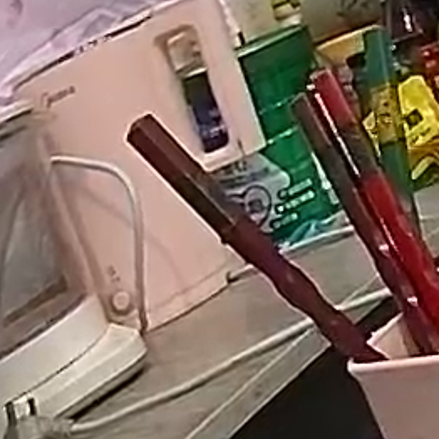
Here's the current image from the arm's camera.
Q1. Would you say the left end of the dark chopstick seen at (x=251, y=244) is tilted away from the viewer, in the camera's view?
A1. no

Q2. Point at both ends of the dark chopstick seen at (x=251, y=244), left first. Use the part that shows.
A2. (x=133, y=125) and (x=374, y=364)

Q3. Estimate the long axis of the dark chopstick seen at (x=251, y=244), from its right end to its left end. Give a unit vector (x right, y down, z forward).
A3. [-0.72, -0.68, -0.17]

